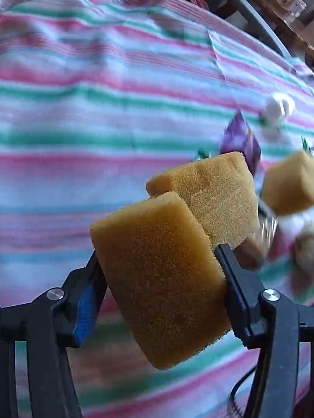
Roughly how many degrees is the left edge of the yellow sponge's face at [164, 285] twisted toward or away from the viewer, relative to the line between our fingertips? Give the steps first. Normal (right, down, forward): (0.05, -0.08, -1.00)
Line between the fingertips: (1.00, 0.01, -0.01)
Result: 3 deg toward the viewer
